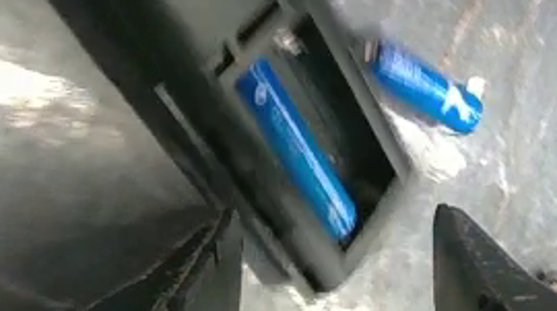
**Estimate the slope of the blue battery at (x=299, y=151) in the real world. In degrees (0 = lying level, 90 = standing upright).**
3 deg

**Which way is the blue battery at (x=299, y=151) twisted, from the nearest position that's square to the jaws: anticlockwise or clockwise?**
anticlockwise

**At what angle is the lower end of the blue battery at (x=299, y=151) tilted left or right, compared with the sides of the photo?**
right by 32 deg

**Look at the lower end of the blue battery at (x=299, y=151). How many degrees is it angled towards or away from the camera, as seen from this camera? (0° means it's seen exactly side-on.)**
away from the camera by 32 deg

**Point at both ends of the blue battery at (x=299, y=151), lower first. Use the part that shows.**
(x=351, y=234) and (x=246, y=68)

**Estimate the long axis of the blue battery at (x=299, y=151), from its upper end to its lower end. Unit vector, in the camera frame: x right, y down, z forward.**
[0.47, 0.72, 0.51]

